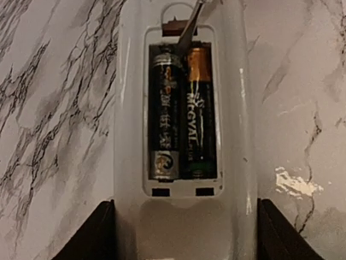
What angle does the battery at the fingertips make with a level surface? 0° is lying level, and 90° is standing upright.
13°

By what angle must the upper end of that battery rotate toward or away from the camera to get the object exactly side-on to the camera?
Turn it toward the camera by 7°

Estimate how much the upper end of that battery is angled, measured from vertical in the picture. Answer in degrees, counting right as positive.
0

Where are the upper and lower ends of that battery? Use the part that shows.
(200, 45) and (200, 178)

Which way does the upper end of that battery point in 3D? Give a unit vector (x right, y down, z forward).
x=0.02, y=-1.00, z=0.06

